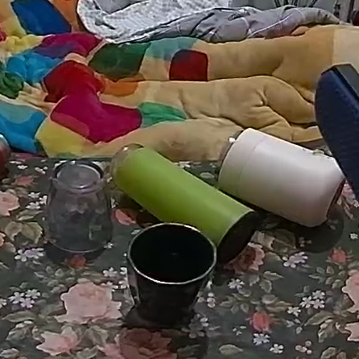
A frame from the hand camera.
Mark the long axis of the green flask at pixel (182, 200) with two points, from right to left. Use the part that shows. (253, 237) and (114, 159)
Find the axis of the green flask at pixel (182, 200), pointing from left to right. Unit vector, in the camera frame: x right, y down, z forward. x=0.74, y=0.43, z=-0.51
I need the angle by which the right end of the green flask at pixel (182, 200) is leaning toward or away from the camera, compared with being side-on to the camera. 30 degrees toward.
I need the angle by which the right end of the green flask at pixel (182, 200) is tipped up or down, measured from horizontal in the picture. 29 degrees down.
